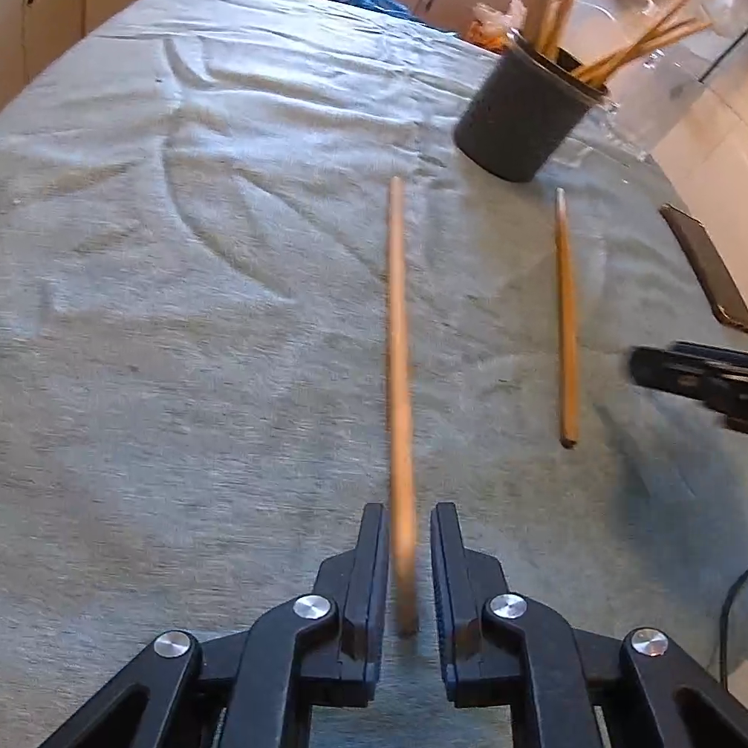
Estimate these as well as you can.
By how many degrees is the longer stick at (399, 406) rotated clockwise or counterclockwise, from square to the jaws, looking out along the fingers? Counterclockwise by 3 deg
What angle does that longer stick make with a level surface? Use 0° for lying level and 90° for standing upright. 1 deg
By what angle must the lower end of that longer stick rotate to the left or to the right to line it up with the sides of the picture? Turn it to the left by 1 deg
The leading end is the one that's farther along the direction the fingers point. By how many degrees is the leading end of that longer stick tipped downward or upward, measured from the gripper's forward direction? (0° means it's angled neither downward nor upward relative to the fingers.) Upward by 46 deg
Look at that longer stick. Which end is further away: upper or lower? The upper end
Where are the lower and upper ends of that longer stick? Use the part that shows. (406, 635) and (394, 177)
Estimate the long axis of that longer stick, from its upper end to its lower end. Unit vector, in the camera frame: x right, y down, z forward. [-0.01, 0.85, -0.52]
